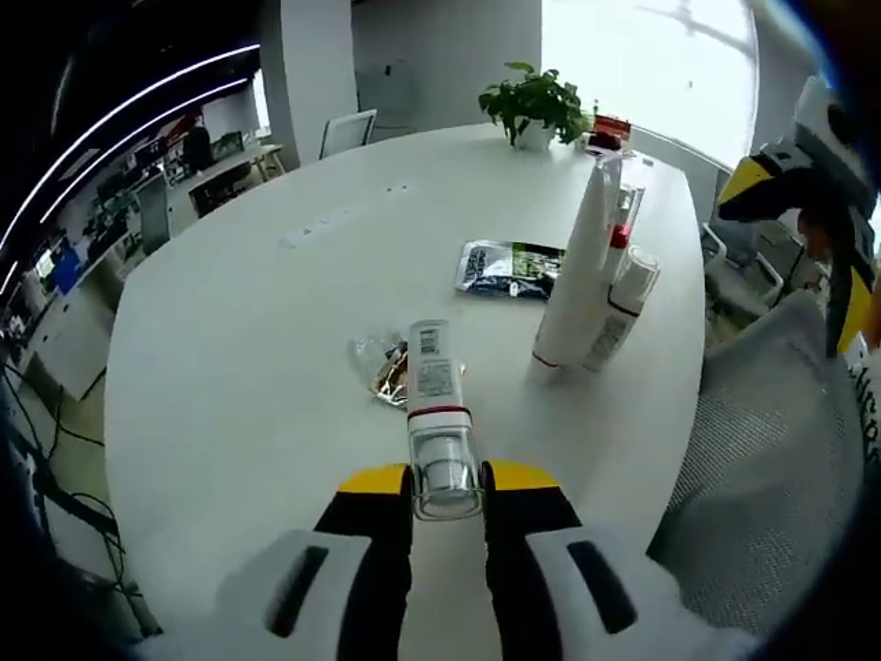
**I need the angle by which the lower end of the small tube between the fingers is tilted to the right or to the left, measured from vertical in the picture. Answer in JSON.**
{"direction": "right", "degrees": 8}

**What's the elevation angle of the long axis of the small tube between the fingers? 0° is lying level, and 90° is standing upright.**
12°.

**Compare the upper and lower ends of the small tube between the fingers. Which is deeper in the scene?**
Upper.

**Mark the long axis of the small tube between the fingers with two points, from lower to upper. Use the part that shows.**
[451, 519] and [424, 320]

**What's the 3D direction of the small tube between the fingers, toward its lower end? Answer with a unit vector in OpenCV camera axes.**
[0.11, 0.58, -0.81]

